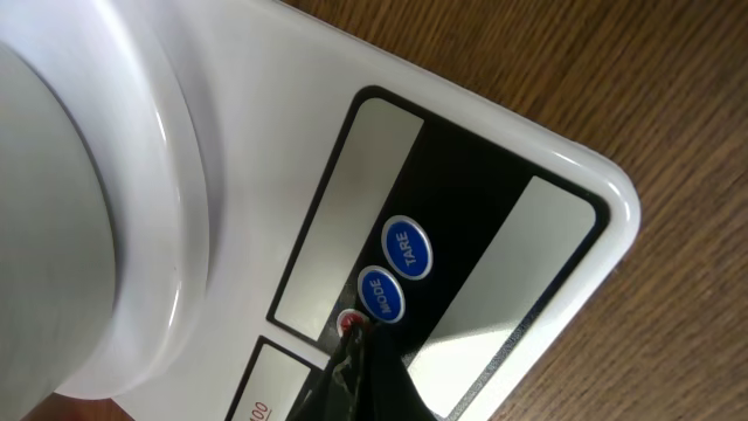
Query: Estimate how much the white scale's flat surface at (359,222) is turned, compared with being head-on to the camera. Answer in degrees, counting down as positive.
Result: 18
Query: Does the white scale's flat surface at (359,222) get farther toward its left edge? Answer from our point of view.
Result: Yep.
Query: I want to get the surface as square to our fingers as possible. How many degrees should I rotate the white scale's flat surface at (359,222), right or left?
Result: Turn it 18 deg right.
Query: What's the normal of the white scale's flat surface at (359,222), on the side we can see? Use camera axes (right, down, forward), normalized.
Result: [-0.31, 0.26, -0.92]
